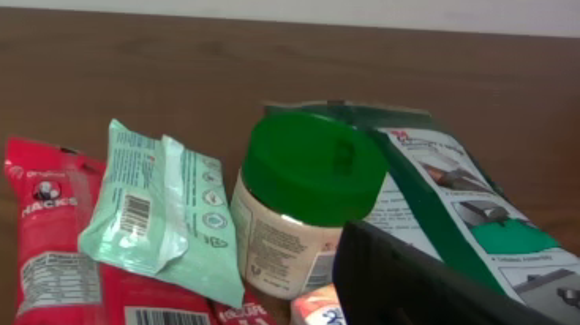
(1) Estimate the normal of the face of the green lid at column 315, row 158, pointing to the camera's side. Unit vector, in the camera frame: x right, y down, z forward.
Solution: x=0.19, y=-0.72, z=-0.67
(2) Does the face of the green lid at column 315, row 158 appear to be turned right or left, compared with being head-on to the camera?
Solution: Right
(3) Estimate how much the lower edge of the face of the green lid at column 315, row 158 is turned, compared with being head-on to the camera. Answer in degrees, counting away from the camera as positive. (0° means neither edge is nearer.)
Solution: -48
